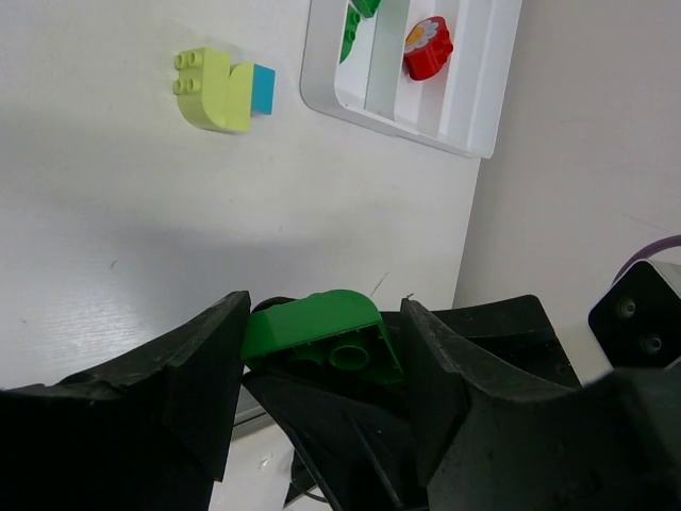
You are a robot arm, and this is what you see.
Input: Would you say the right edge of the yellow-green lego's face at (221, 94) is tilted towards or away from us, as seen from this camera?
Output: away
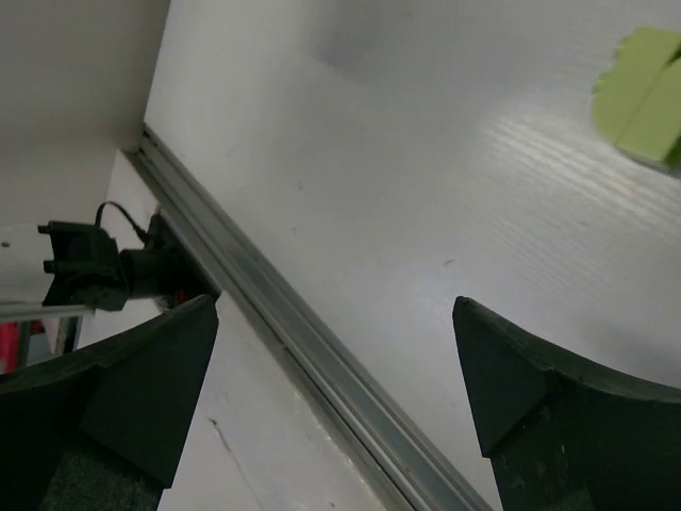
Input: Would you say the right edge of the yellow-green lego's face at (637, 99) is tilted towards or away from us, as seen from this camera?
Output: towards
